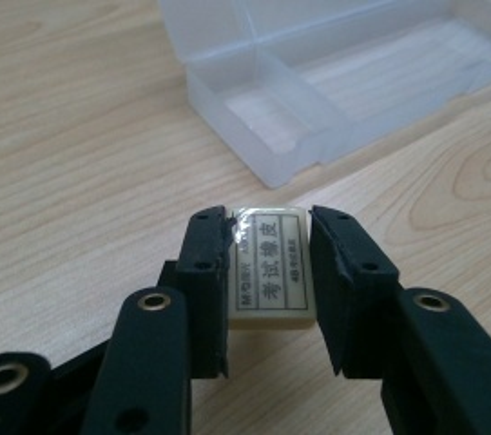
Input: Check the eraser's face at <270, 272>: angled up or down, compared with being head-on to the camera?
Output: up
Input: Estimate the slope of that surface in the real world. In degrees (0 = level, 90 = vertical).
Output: 4°
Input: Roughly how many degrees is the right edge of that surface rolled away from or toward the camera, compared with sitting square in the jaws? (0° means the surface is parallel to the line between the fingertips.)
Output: away by 5°
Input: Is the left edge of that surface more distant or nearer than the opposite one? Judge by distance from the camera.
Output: nearer
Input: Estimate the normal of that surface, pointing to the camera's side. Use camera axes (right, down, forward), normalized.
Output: [0.12, -0.55, -0.82]
